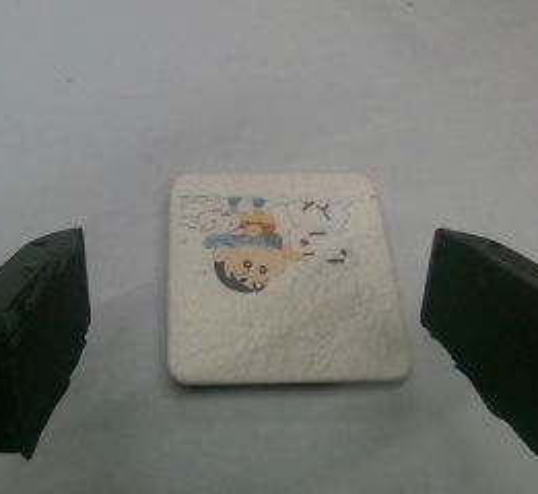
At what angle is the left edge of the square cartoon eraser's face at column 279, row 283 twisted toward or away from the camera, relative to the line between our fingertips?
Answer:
toward the camera by 1°
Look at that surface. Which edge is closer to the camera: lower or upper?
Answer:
the lower edge
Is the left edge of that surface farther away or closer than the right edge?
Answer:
closer
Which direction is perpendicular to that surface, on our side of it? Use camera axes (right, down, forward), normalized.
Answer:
x=0.12, y=-0.45, z=-0.88
